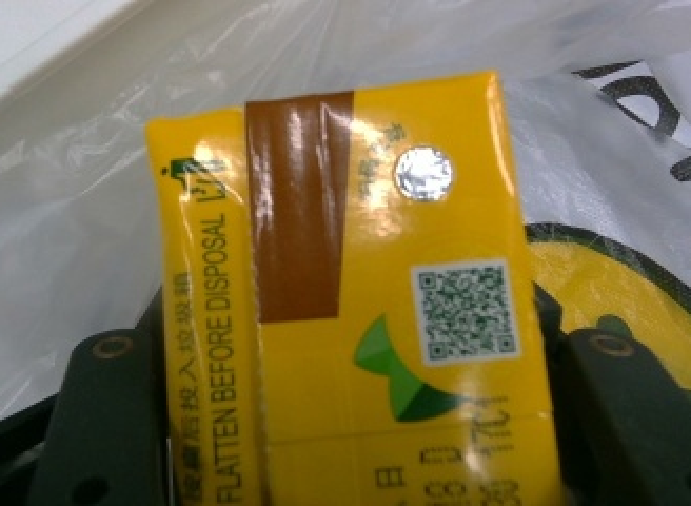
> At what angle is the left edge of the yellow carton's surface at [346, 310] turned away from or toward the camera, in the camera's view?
Toward the camera by 1°
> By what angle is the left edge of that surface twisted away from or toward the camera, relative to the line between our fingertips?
Away from the camera by 4°
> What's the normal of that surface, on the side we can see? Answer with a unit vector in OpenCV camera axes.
(0.01, -0.08, -1.00)
